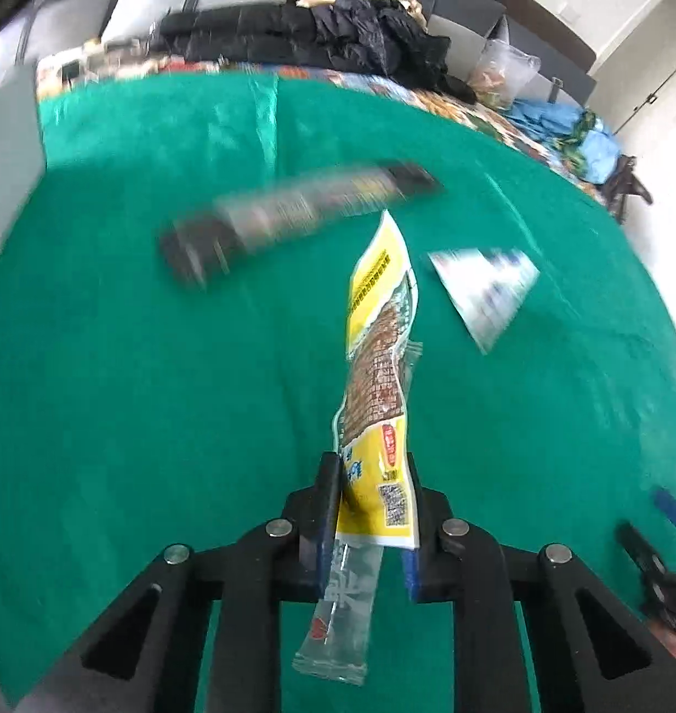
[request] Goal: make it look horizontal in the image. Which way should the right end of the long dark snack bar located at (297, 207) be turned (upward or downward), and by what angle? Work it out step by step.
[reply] Ends: right (438, 172); left (163, 264)
Result: turn it 19° downward
